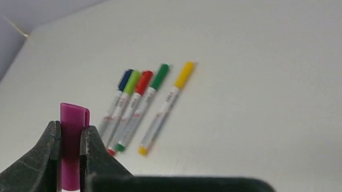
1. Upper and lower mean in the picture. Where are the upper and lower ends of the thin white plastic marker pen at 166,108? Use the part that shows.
191,62 and 140,153
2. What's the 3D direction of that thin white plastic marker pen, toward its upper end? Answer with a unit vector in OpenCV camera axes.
[0.45, -0.83, 0.33]
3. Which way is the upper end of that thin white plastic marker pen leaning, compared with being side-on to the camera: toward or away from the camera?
away from the camera
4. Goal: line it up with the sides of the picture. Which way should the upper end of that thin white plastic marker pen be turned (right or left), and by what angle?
turn it left by 29°
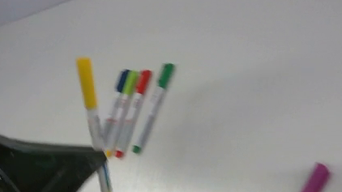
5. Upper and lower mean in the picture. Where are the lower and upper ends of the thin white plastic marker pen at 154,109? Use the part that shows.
139,154 and 169,63
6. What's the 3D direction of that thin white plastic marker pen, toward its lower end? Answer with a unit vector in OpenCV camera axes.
[-0.27, 0.84, -0.47]
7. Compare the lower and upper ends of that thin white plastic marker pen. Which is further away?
the upper end
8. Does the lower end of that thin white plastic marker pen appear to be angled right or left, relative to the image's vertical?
left
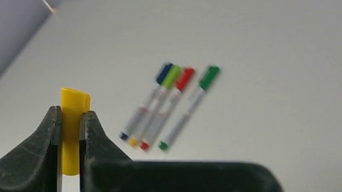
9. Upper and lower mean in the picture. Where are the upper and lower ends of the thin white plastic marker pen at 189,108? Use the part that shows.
216,65 and 163,150
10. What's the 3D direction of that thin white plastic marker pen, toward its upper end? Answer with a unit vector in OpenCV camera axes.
[0.50, -0.78, 0.37]
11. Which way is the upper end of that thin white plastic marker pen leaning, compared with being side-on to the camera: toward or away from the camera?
away from the camera
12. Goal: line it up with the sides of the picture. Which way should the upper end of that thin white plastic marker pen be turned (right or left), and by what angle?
turn it left by 32°
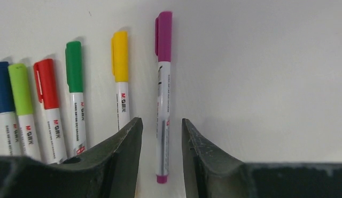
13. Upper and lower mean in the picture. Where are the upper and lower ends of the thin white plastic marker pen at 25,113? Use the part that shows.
16,63 and 33,162
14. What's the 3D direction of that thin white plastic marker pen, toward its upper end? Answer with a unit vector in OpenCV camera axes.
[-0.18, -0.98, 0.01]
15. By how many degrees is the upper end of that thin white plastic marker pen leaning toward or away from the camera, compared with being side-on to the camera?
away from the camera by 3°
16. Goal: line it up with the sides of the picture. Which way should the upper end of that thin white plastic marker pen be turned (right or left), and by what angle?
turn it right by 10°
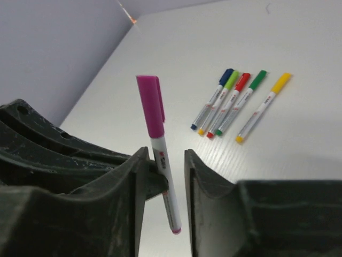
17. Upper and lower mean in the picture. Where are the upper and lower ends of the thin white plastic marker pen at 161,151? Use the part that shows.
145,74 and 177,233
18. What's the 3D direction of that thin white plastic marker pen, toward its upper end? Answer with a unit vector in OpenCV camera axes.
[-0.14, -0.87, -0.47]
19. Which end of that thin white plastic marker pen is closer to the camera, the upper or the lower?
the upper end
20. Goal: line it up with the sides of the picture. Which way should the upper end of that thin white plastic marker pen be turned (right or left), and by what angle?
turn it right by 11°
